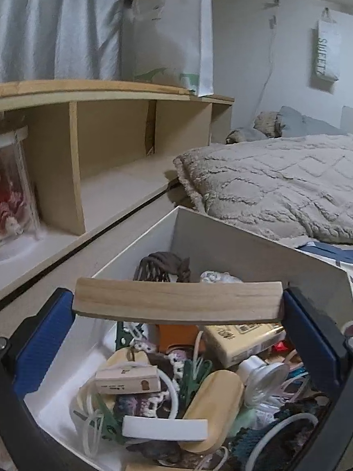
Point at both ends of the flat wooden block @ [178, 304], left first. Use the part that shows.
[73, 297] and [283, 302]

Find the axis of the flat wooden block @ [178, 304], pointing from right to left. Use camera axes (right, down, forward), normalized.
(-1.00, -0.01, 0.06)

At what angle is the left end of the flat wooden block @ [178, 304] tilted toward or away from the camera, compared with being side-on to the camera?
away by 3°

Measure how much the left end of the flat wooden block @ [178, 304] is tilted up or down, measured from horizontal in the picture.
up by 2°

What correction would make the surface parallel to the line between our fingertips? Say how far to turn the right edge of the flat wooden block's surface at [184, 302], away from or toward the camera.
turn it away from the camera by 4°

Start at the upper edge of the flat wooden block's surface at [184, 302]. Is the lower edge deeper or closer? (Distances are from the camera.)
closer

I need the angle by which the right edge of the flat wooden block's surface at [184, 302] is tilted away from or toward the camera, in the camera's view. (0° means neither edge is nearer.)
toward by 1°

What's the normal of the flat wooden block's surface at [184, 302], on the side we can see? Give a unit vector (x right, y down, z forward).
(-0.05, -0.42, -0.91)

